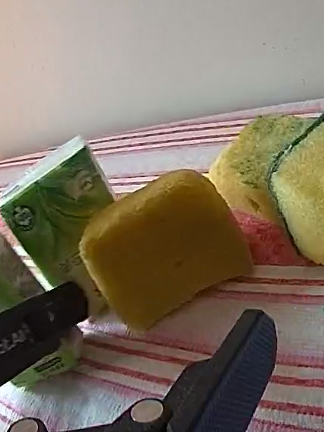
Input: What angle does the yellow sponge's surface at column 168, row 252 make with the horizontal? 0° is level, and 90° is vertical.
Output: 75 degrees.
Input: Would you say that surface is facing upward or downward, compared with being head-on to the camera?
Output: Down.
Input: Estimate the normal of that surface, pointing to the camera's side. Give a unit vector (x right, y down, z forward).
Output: [0.01, 0.32, -0.95]
